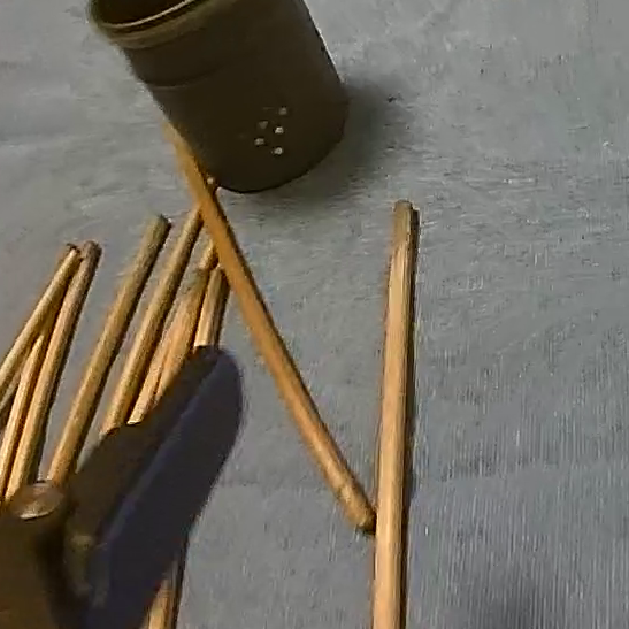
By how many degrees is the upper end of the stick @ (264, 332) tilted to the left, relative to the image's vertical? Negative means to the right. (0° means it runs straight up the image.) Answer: 25
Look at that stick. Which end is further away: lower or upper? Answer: The upper end.
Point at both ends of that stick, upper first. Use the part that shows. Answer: (177, 125) and (369, 530)
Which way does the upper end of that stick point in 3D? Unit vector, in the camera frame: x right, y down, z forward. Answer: x=-0.39, y=-0.72, z=0.58
